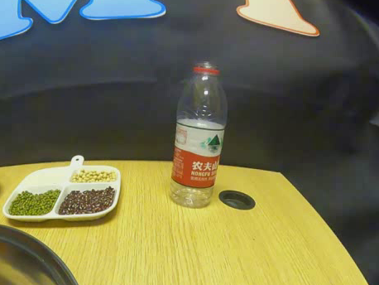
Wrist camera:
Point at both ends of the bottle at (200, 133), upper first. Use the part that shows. (206, 61) and (188, 206)
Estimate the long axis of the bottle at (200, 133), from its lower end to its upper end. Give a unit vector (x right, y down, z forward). x=0.13, y=-0.99, z=-0.08
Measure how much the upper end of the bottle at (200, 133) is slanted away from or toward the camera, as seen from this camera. 2 degrees toward
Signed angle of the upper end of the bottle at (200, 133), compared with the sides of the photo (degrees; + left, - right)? -7
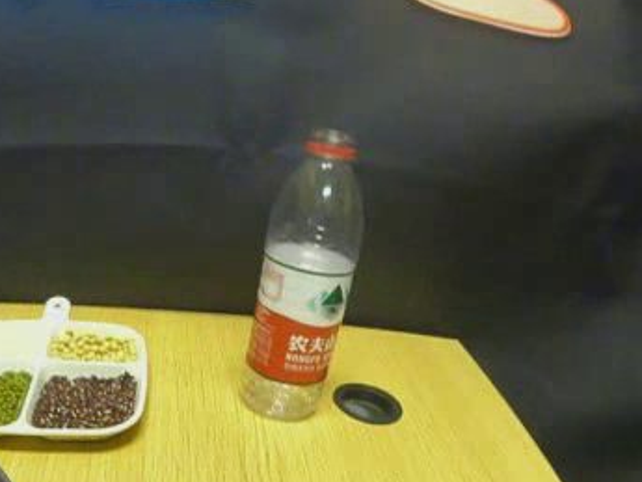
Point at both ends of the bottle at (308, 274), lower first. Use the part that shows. (277, 418) and (329, 130)
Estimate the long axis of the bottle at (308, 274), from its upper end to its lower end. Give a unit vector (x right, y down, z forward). x=-0.18, y=0.98, z=0.05
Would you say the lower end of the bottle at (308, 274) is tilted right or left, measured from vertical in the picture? left
